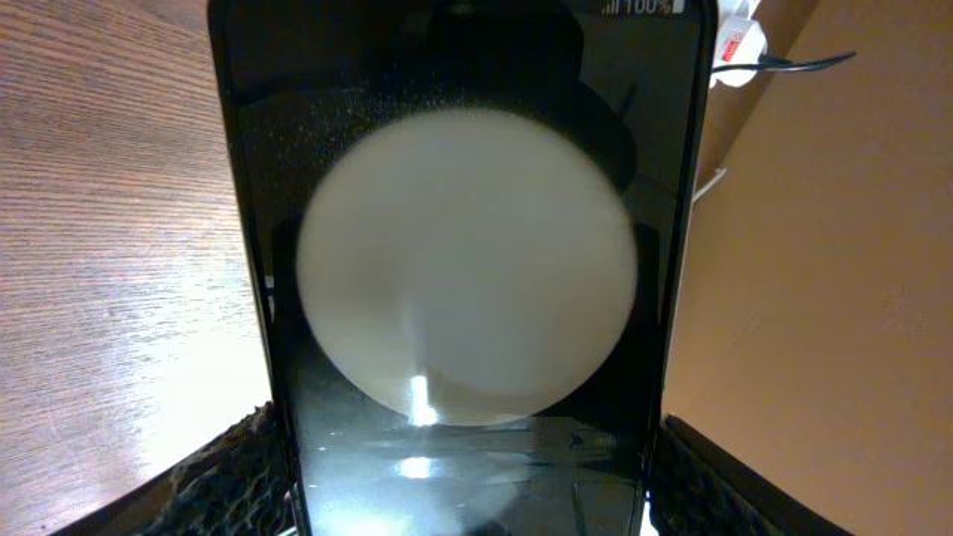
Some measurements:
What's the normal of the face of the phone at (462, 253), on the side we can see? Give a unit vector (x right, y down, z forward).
x=0.03, y=0.32, z=-0.95

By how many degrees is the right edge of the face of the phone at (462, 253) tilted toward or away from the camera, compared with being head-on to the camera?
0 degrees

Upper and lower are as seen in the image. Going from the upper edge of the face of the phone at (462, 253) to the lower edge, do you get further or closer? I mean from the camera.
further

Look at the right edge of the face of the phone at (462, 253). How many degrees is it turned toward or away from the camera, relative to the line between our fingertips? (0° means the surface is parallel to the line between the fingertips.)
2 degrees away

